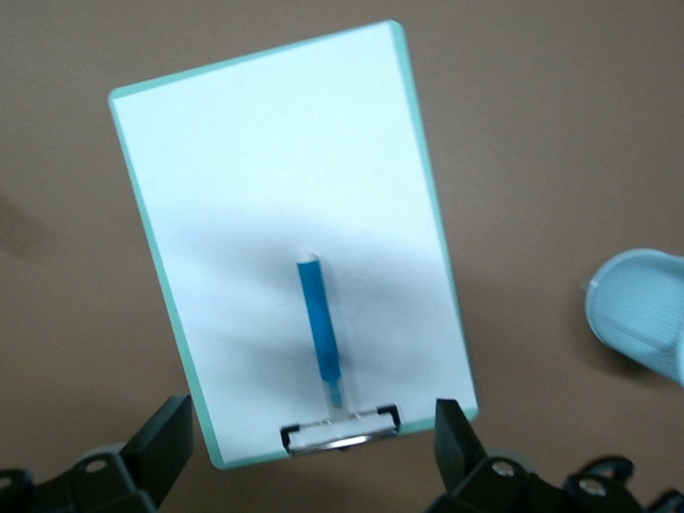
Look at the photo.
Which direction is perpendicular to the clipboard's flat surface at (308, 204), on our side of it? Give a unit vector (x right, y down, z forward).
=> x=-0.03, y=0.12, z=-0.99
